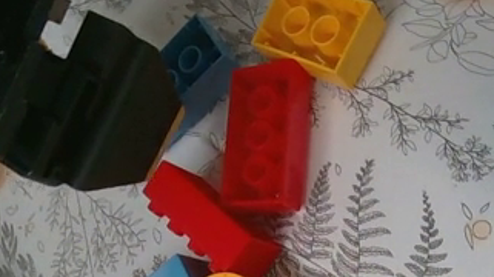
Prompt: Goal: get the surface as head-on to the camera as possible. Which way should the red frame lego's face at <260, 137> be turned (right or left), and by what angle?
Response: turn it 26 degrees right

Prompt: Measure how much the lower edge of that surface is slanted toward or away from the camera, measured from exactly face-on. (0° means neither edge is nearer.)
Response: 18 degrees toward

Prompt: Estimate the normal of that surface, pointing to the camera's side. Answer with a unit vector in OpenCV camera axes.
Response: (-0.44, -0.29, -0.85)

